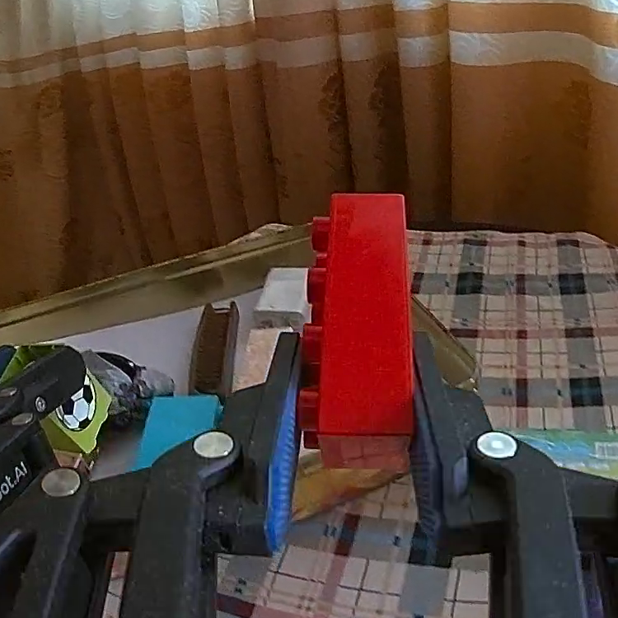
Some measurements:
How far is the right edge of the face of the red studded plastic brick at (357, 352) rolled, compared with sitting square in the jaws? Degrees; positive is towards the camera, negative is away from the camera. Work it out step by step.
Normal (right, down, forward): x=-0.08, y=-0.50, z=-0.86
Line between the fingertips: x=1.00, y=0.01, z=-0.07
Result: 1

